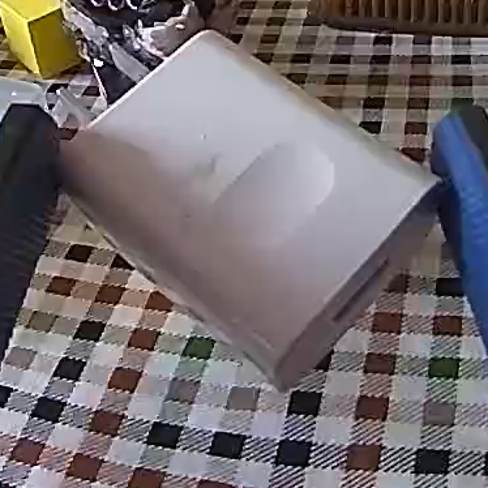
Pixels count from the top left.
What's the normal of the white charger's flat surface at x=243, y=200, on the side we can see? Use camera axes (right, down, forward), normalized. [-0.11, -0.37, -0.92]
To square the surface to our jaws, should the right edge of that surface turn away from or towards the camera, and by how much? Turn it 7 deg away from the camera
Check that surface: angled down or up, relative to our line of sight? Up
